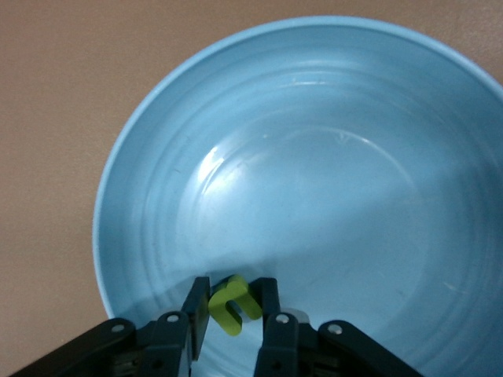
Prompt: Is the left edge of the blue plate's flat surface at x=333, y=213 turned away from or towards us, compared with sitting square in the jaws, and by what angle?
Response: Away by 6°.

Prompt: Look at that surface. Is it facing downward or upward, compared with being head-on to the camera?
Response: Down.

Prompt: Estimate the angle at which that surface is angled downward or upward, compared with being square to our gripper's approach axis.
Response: Down by 4°.

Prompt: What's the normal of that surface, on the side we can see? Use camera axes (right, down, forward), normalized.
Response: (-0.11, 0.15, -0.98)

